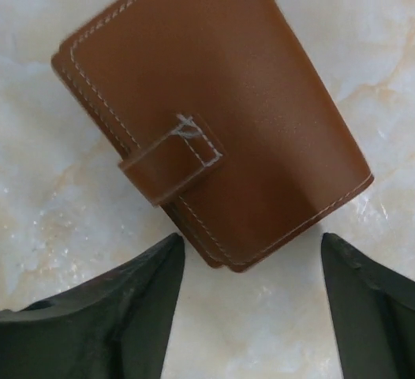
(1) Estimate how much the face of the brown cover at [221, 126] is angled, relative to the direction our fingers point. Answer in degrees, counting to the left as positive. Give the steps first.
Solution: Normal (right, down, forward): x=-0.05, y=0.15, z=-0.99
Fingers: x=0.10, y=-0.76, z=0.64
Result: -7
